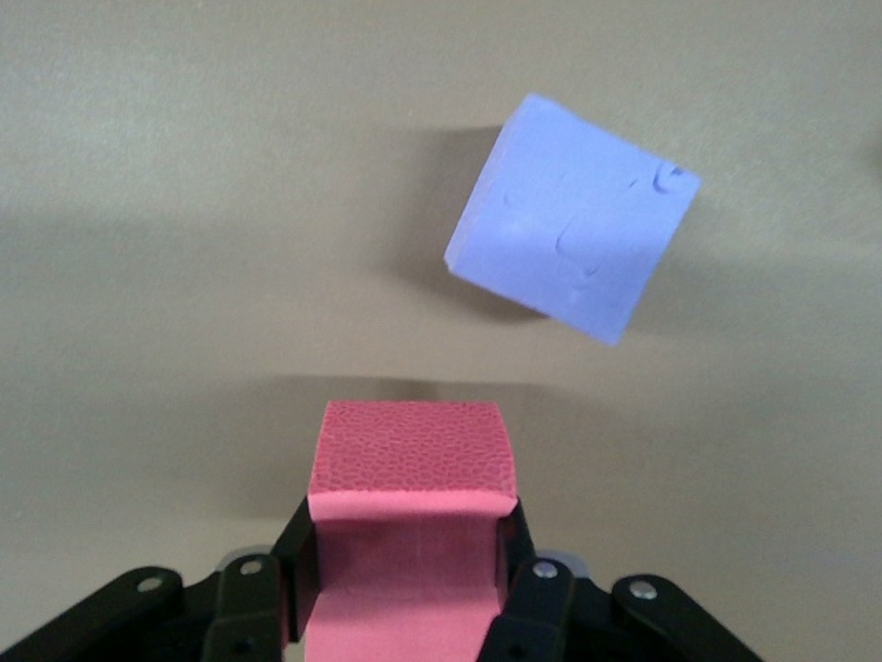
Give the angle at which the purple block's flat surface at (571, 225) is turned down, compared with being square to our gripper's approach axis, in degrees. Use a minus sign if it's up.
8
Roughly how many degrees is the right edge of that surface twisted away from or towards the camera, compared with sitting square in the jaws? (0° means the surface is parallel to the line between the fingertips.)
away by 3°
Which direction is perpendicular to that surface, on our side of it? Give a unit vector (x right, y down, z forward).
[0.04, 0.21, -0.98]
